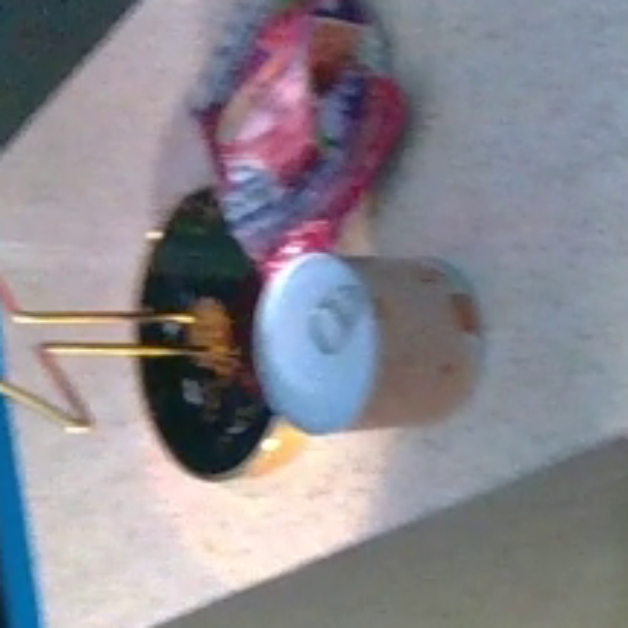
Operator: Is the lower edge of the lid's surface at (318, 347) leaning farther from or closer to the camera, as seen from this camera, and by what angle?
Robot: Farther by 2°
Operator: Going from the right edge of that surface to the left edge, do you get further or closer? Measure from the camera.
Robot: Further
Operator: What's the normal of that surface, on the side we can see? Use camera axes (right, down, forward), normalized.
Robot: [-0.77, 0.00, -0.64]
